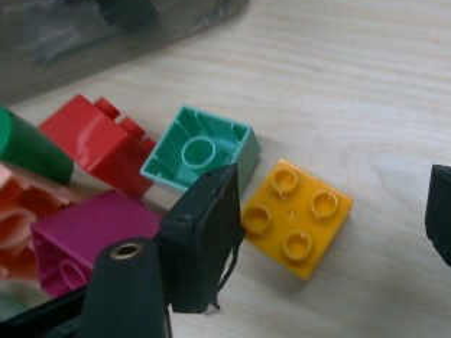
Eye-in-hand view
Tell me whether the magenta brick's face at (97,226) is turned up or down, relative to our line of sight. up
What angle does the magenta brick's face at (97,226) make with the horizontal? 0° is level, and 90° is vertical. 43°
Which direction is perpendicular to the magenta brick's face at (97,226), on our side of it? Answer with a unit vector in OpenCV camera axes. x=0.16, y=-0.84, z=-0.51
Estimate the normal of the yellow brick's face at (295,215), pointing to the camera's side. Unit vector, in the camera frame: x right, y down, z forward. x=-0.29, y=-0.39, z=-0.87
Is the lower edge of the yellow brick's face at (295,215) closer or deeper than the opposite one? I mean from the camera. closer
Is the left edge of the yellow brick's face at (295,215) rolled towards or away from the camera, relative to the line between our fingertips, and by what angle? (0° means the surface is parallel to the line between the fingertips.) 4° away
